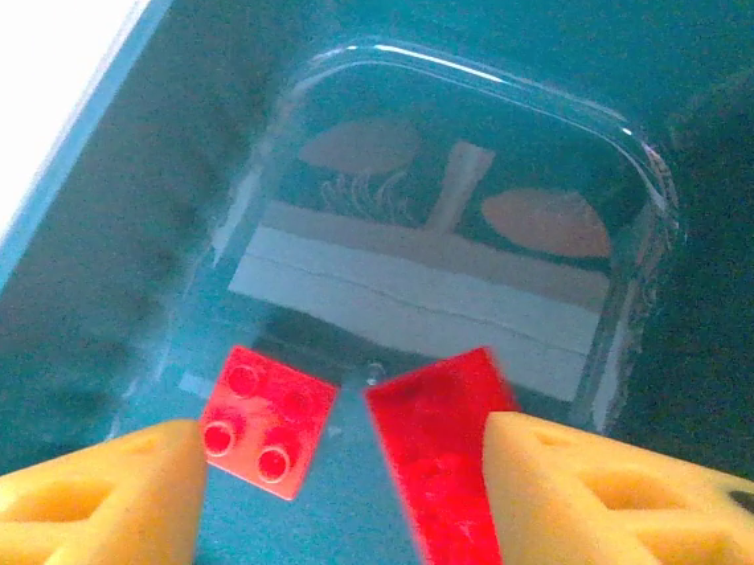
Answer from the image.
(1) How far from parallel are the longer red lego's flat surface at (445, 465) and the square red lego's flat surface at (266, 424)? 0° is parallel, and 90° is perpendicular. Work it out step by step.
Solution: Normal (right, down, forward): x=-0.09, y=-0.22, z=-0.97
Other normal: x=0.01, y=-0.20, z=-0.98
Result: 6°
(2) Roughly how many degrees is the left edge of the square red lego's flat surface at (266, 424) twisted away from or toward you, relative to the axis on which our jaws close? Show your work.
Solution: Normal (right, down, forward): x=0.01, y=-0.20, z=-0.98
Line between the fingertips: x=1.00, y=-0.02, z=0.07
Result: Away by 3°
